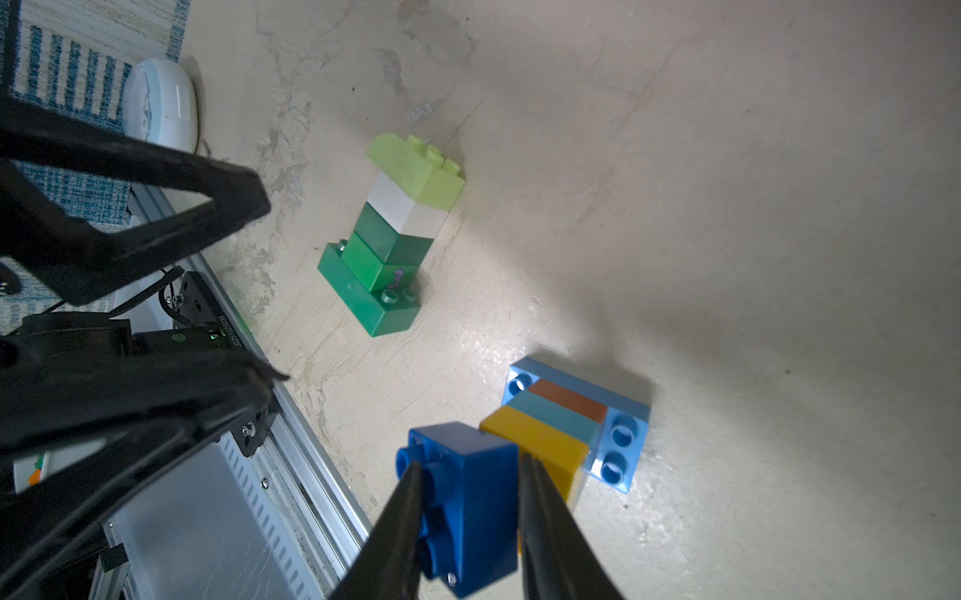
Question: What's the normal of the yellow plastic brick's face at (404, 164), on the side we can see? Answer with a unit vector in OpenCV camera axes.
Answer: (-0.47, 0.03, -0.88)

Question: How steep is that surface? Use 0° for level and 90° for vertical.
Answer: 2 degrees

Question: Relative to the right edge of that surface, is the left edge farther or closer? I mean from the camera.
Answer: farther

